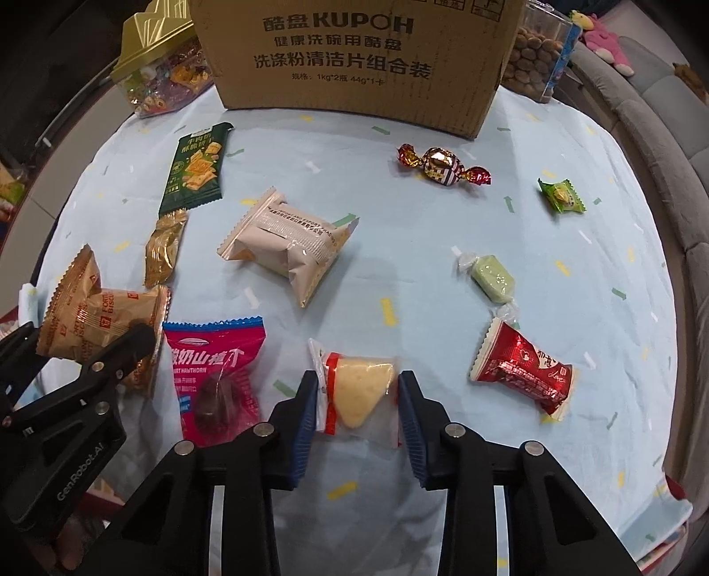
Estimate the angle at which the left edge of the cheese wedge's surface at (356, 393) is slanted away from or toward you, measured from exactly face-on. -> Away from me by 1°.
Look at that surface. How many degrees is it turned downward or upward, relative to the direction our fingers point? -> Upward by 25°.
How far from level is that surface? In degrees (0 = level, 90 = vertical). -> 7°.
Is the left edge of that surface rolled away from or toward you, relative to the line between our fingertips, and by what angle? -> 0°.
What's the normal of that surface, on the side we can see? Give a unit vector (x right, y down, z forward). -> (-0.02, -0.24, -0.97)
